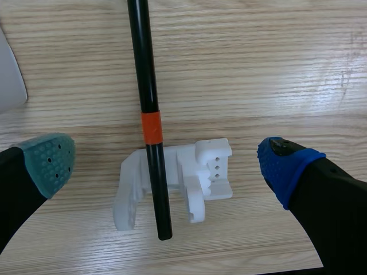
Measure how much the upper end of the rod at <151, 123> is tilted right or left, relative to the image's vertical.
left by 7 degrees
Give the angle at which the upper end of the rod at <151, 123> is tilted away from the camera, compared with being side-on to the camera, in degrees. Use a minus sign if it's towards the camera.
-21
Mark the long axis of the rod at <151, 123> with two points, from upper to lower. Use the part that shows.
<136, 0> and <166, 239>
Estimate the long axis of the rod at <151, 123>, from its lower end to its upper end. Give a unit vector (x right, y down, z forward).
(-0.07, -0.94, -0.34)
